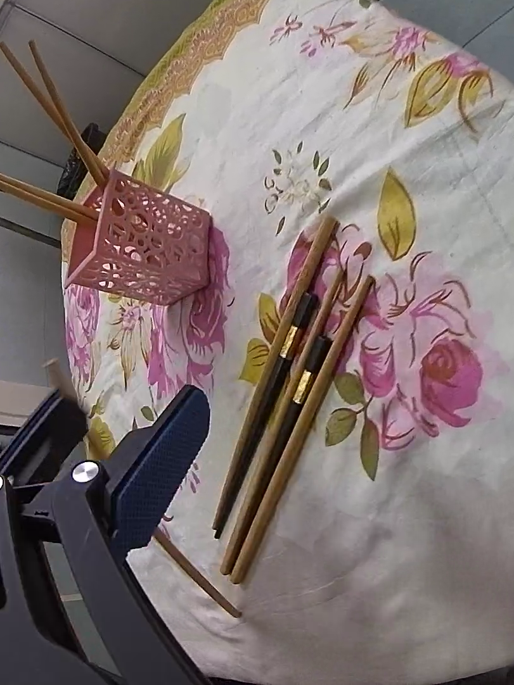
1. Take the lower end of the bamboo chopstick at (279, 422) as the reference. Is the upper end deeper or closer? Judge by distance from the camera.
Closer.
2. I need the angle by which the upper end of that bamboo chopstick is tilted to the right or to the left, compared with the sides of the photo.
To the right by 20°.
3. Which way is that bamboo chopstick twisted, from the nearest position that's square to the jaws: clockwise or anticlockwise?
Clockwise.
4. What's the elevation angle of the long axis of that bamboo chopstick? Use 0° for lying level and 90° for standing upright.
0°.
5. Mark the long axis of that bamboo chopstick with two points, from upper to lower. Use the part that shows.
(338, 267) and (225, 575)
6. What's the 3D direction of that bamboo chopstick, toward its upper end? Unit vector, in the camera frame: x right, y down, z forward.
x=0.34, y=-0.91, z=-0.22
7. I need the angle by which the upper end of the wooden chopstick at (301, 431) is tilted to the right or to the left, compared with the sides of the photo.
To the right by 24°.
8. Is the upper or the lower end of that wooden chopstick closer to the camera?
The upper end.
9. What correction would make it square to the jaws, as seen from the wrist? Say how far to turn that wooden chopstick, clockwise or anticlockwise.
Turn it anticlockwise by 24°.
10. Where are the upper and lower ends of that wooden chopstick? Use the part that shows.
(369, 275) and (234, 583)
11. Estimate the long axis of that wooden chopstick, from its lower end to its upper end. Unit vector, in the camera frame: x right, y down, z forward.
x=0.37, y=-0.90, z=-0.25
